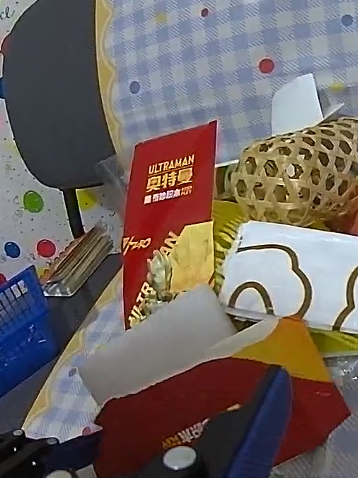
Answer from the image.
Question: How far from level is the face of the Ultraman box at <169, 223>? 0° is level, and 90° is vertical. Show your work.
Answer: Normal (right, down, forward): [-0.59, -0.21, -0.78]
Up: [-0.39, -0.81, -0.44]
Result: 42 deg

